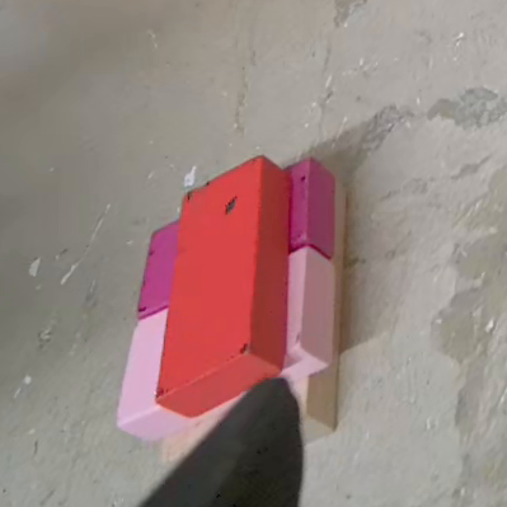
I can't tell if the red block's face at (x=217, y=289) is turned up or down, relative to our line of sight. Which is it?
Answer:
up
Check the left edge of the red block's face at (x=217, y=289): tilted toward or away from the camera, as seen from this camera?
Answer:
away
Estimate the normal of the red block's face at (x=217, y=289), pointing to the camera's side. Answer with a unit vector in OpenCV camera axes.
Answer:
[-0.65, -0.42, -0.64]
